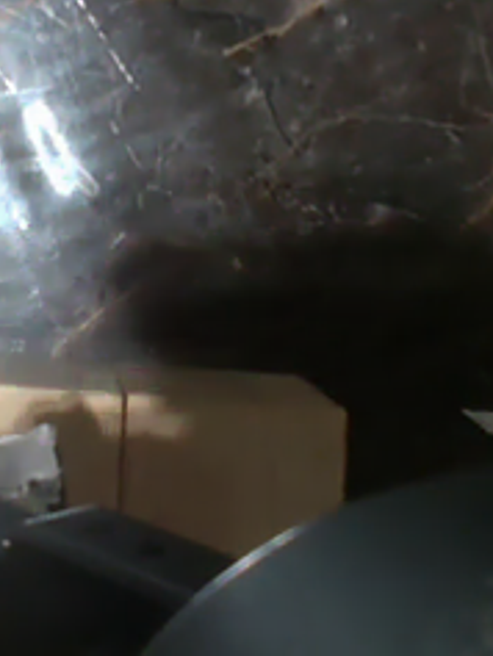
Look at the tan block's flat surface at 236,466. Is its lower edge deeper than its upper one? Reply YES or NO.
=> YES
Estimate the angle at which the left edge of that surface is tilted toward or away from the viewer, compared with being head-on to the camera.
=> 10° toward the viewer.
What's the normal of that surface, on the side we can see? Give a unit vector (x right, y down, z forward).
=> [0.18, 0.17, -0.97]
